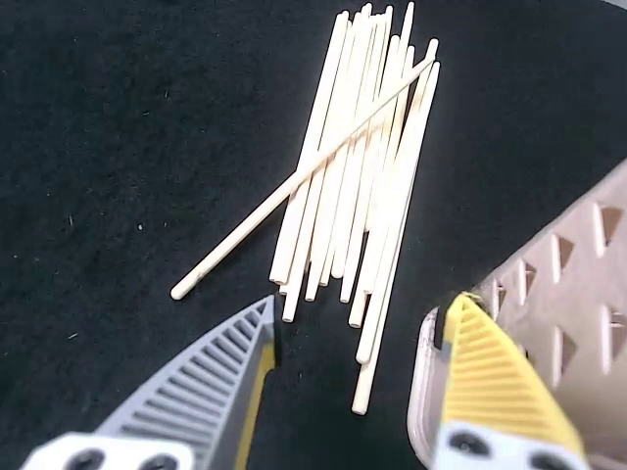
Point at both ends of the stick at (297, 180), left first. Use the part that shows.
(170, 296) and (429, 58)
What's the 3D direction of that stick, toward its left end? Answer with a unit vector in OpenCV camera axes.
[-0.65, 0.66, -0.38]
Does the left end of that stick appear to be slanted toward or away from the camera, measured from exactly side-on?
Toward.
